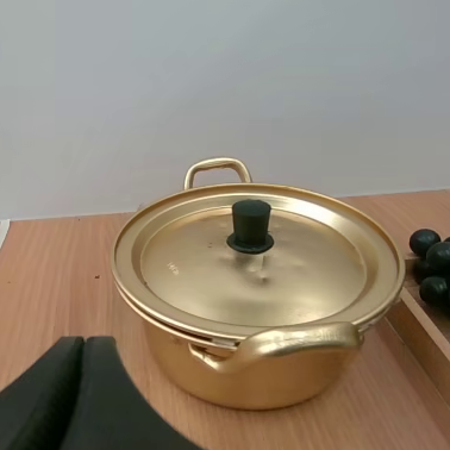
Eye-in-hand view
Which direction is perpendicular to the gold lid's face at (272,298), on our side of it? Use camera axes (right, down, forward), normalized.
[0.02, -0.86, -0.50]
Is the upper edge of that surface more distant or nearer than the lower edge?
more distant
